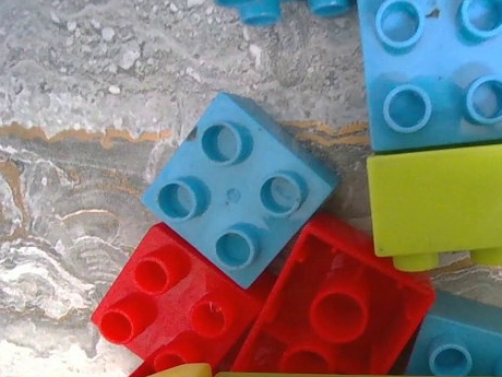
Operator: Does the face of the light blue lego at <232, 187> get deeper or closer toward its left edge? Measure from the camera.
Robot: deeper
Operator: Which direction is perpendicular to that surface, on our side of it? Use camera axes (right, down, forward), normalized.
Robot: (-0.30, 0.12, -0.95)
